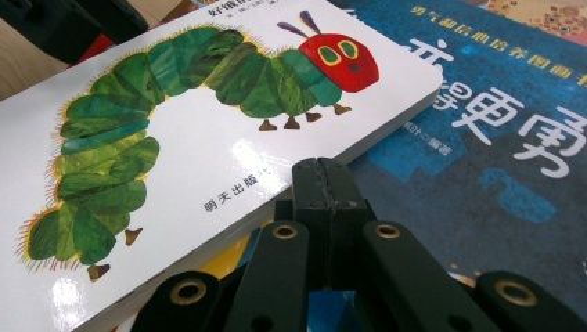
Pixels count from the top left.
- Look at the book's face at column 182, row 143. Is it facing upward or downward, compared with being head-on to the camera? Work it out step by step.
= Normal (right, down, forward): (-0.10, -0.51, -0.85)
Result: upward
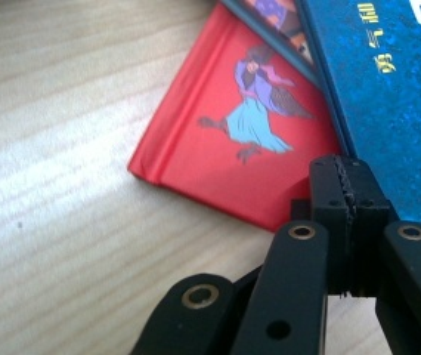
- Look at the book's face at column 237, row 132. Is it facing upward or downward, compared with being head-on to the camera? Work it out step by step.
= Normal (right, down, forward): (0.08, -0.18, -0.98)
Result: upward
